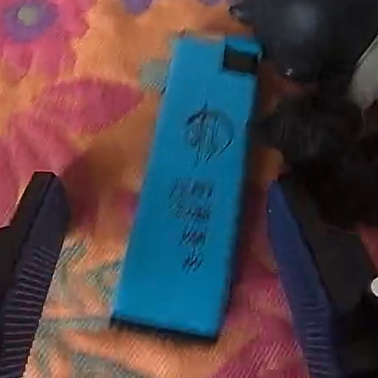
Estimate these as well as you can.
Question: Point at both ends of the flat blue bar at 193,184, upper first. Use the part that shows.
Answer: 217,32 and 165,334

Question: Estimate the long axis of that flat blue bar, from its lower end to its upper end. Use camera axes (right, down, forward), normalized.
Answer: [0.16, -0.93, 0.34]

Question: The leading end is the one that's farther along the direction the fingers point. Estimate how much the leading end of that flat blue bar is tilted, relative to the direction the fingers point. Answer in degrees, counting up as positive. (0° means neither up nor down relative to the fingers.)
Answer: 40

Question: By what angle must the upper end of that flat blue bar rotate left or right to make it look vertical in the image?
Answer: turn it 10 deg left

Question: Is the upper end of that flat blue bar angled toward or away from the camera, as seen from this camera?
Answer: away

